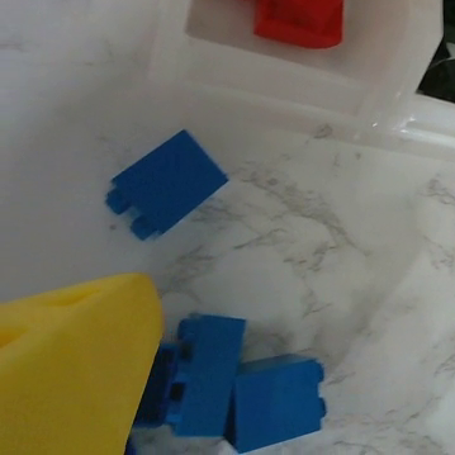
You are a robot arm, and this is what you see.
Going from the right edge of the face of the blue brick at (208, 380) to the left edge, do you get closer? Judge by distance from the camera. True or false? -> True
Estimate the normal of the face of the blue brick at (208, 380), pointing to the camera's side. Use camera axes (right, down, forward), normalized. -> x=0.19, y=-0.11, z=-0.98
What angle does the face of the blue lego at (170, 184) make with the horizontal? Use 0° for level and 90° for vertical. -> 1°
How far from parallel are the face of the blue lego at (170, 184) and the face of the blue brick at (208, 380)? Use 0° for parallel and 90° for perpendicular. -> 3°
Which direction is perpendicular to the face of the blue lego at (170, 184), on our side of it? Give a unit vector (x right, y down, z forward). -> x=0.23, y=-0.09, z=-0.97
